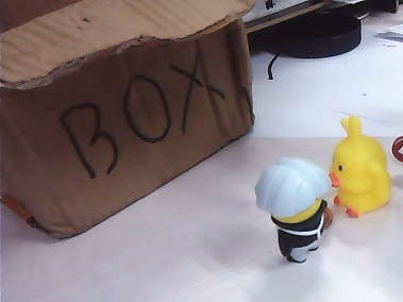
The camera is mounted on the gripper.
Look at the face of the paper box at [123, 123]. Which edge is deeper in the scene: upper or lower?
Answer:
lower
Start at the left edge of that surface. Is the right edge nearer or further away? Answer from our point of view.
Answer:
further away
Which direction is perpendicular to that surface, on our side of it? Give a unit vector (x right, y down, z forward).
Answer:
x=0.64, y=0.25, z=-0.73
